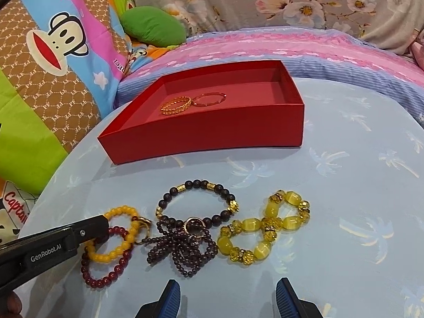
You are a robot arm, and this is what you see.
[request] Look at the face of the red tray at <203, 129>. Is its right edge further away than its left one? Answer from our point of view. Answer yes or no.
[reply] No.
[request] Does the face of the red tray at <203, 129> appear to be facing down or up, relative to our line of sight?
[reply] Down.
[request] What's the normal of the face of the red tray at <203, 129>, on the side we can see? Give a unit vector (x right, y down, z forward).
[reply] x=-0.14, y=0.65, z=-0.74
